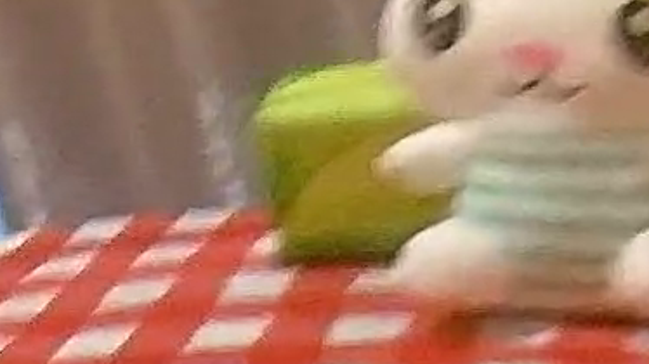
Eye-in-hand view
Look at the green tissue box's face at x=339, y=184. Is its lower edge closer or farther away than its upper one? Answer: Farther away.
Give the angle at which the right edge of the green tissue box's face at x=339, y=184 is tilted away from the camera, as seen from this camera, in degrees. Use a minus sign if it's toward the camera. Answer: -15
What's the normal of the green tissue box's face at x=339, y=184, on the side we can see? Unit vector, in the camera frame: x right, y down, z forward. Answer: [-0.26, 0.27, -0.93]
